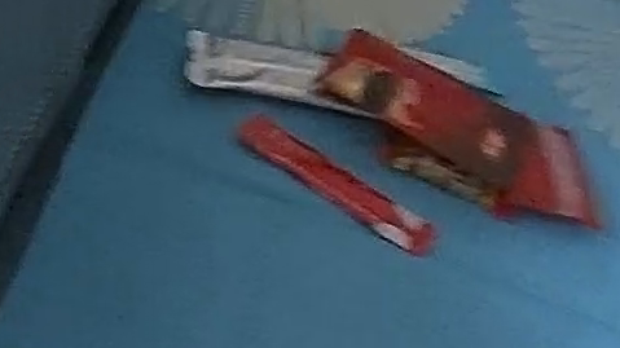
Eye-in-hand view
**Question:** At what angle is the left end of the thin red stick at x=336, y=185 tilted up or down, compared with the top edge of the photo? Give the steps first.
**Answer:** Ends: left x=241, y=124; right x=430, y=248
Result: up by 33°

